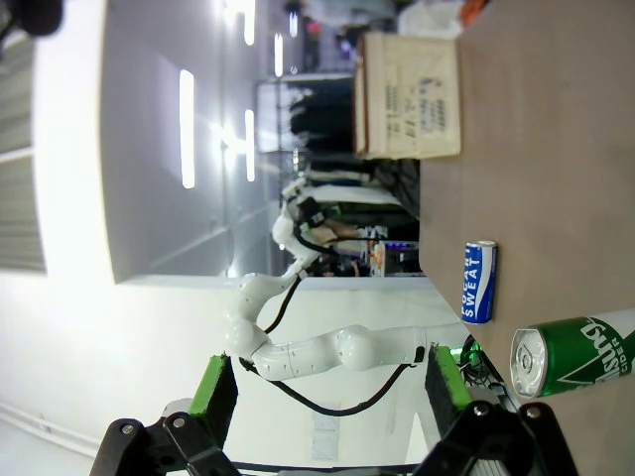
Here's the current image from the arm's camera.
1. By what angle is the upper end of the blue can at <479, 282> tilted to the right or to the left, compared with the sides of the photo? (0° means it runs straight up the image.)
3° to the right.
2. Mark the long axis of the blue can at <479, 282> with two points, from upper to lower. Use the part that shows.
<480, 240> and <476, 323>
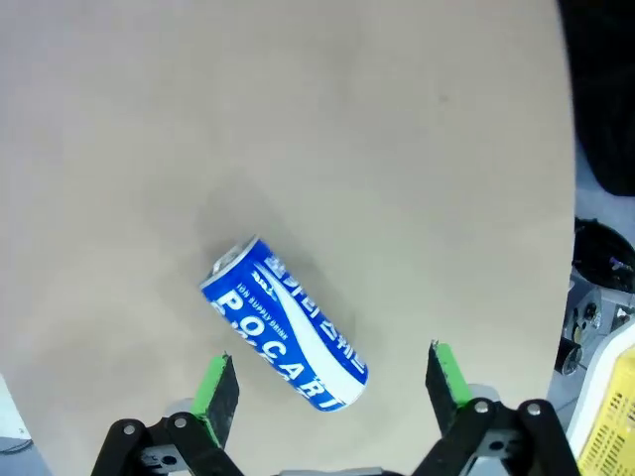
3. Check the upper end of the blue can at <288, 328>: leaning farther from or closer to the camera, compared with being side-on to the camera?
Closer to the camera.
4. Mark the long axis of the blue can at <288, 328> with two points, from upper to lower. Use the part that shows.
<225, 253> and <353, 401>
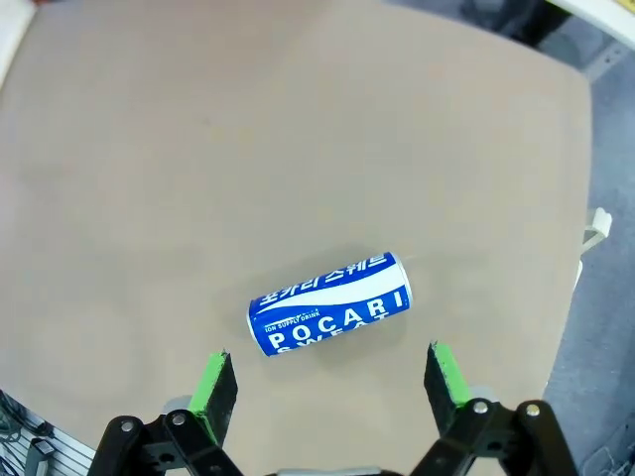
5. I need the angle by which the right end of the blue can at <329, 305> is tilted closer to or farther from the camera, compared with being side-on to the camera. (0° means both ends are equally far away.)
3° closer to the camera.
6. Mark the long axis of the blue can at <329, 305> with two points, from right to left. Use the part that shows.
<406, 275> and <251, 334>
